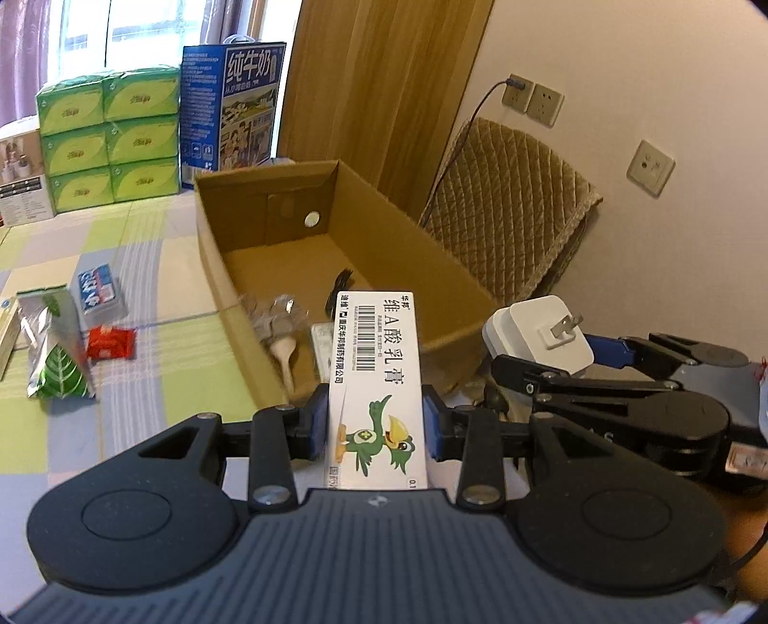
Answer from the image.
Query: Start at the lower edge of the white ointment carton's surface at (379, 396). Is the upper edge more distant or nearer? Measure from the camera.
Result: More distant
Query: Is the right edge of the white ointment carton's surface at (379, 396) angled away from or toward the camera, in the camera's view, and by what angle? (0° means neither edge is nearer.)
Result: 0 deg
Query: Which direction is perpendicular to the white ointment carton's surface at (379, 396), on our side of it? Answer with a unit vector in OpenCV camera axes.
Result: (0.01, -0.66, -0.75)
